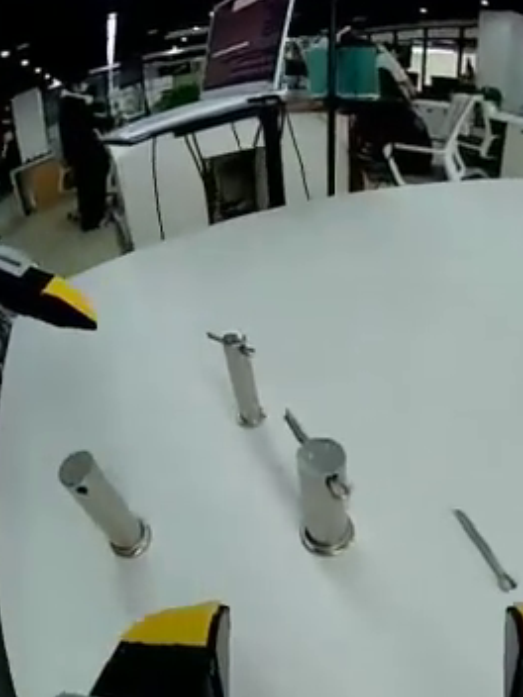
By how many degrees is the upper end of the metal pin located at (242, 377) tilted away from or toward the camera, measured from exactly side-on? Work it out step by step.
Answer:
Ends: upper (232, 328); lower (253, 425)
Axis, lower to upper (right, down, forward): (-0.14, -0.80, -0.58)
Result: Toward by 40°.
